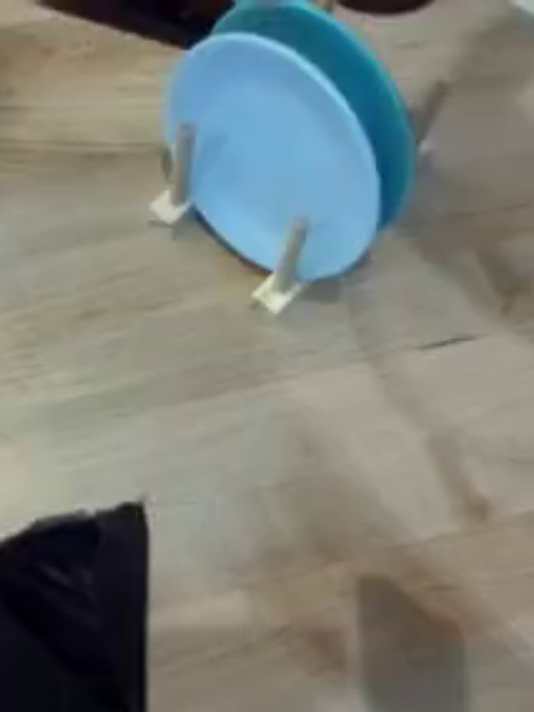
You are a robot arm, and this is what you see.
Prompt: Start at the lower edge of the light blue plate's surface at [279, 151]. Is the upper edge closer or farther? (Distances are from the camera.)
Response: closer

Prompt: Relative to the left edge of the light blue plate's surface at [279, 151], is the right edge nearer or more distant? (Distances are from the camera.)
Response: nearer

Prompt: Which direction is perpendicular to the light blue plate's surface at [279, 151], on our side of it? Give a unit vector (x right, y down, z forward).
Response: (-0.59, 0.58, -0.55)

